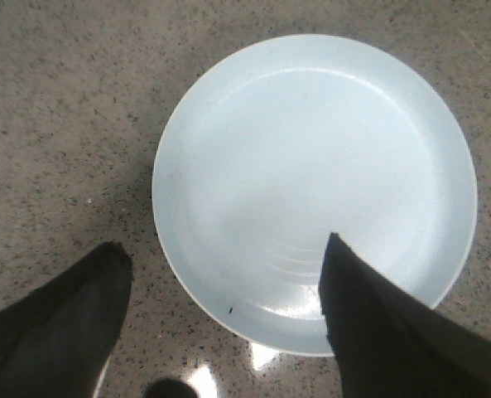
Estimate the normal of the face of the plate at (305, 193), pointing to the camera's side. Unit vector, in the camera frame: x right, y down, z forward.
x=0.07, y=-0.11, z=-0.99
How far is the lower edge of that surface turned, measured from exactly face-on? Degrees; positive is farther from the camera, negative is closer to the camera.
-7
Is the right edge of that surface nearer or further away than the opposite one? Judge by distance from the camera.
Further away.
